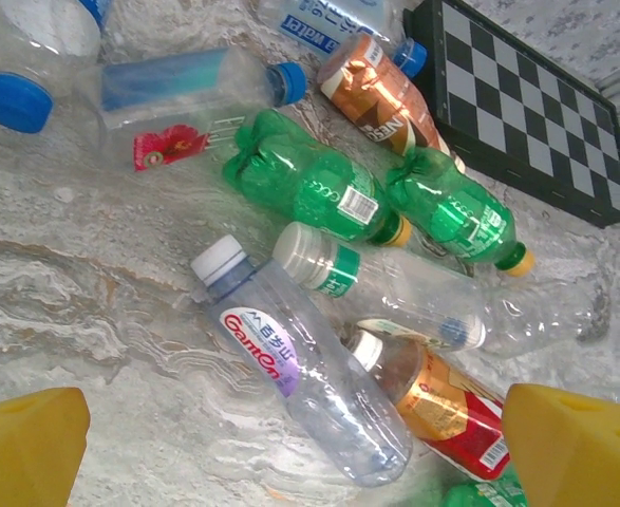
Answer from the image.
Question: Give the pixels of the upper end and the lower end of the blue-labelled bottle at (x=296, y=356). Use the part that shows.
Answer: (x=207, y=250) and (x=398, y=476)

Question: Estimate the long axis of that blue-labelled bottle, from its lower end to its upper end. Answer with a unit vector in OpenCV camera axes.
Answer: (-0.62, -0.77, -0.15)

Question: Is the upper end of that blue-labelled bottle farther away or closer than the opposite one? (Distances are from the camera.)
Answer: Closer

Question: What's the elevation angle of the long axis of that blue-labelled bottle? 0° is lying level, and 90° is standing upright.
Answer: 0°

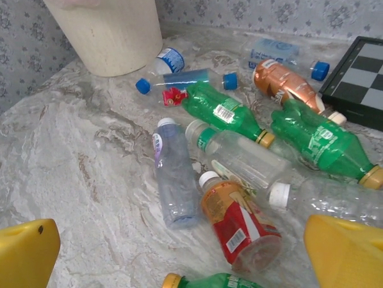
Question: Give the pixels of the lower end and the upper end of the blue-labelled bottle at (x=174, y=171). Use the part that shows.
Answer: (x=184, y=228) and (x=166, y=118)

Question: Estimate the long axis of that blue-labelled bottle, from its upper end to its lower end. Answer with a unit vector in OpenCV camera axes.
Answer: (0.18, 0.75, -0.64)

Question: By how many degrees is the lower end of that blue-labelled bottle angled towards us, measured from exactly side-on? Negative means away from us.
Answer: 36

